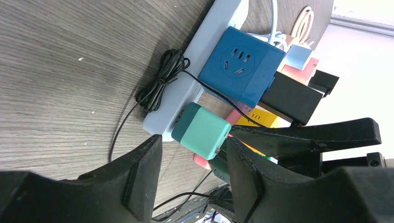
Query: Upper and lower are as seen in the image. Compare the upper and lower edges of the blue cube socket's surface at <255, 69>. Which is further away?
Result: The upper edge.
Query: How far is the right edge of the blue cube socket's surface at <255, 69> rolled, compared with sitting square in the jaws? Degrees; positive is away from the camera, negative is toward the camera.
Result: -11
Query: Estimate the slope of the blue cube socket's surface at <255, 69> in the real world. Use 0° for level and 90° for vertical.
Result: 75 deg.
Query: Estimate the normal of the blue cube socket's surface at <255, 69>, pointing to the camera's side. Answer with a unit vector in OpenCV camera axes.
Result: [-0.20, -0.16, -0.97]
